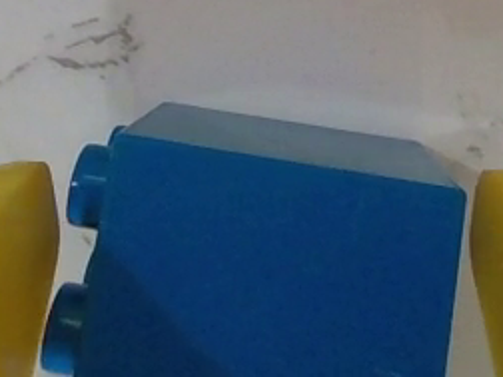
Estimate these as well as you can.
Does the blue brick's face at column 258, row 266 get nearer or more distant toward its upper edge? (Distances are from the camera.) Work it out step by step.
Normal (right, down, forward): (-0.03, 0.19, -0.98)
Result: Nearer.
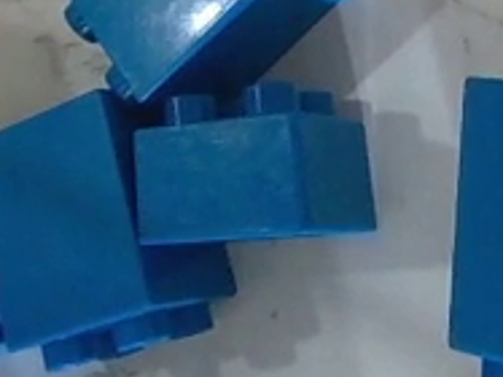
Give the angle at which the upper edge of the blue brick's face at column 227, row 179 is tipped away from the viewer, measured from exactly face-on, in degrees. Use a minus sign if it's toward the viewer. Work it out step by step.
Normal (right, down, forward): (-0.43, 0.00, -0.90)
Result: 1
